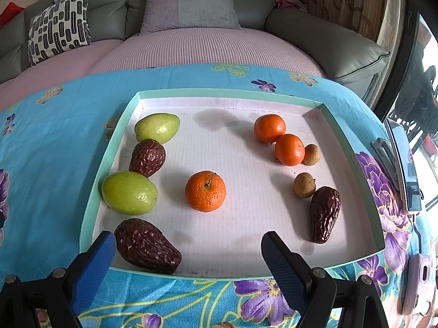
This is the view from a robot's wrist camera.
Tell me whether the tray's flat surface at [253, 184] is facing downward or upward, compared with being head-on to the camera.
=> Upward.
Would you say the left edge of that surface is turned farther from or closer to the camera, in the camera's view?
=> Closer to the camera.
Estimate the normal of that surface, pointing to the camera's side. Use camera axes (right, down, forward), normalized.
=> [0.09, -0.61, -0.79]
